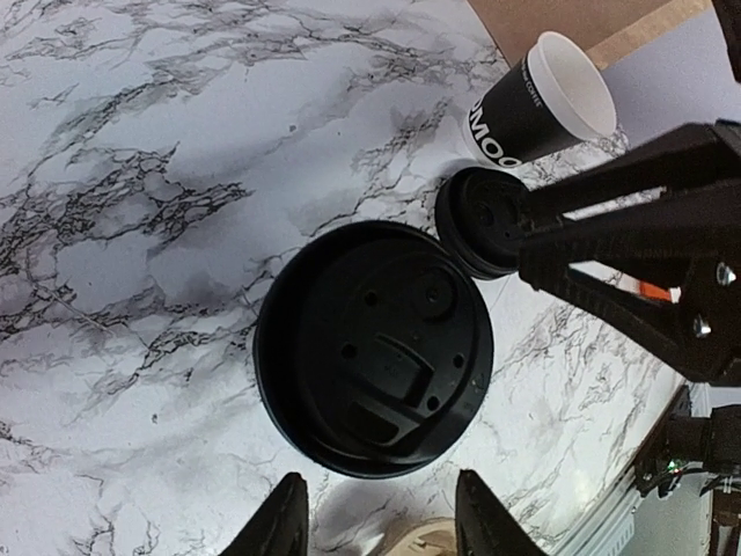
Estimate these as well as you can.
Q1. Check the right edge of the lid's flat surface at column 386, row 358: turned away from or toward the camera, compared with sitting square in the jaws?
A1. away from the camera

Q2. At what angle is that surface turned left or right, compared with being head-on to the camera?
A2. right by 28°

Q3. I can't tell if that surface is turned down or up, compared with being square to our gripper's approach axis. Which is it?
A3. up

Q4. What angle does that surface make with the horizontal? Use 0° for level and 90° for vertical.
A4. 1°

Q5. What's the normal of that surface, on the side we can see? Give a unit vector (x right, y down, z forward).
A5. (0.43, -0.19, -0.88)

